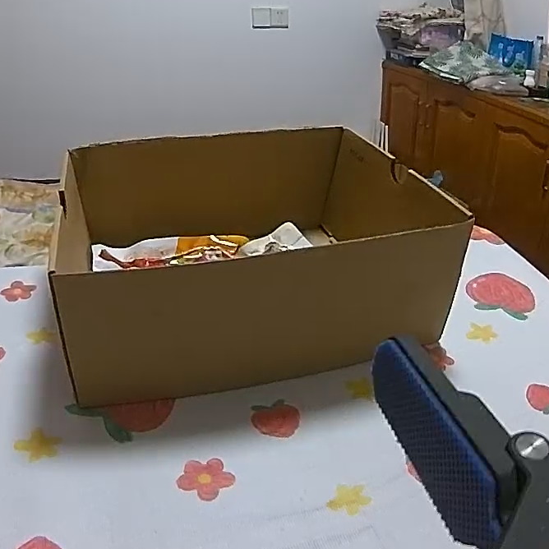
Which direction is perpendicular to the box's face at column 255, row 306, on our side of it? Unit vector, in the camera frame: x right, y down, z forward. [0.32, 0.57, -0.76]
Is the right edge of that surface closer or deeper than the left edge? deeper
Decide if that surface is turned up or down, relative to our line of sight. down
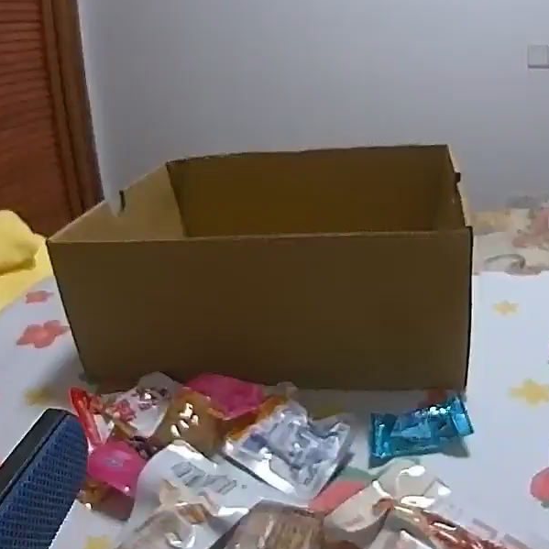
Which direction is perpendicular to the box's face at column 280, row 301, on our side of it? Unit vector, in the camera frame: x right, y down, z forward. [-0.22, 0.47, -0.85]
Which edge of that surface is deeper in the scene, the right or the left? left
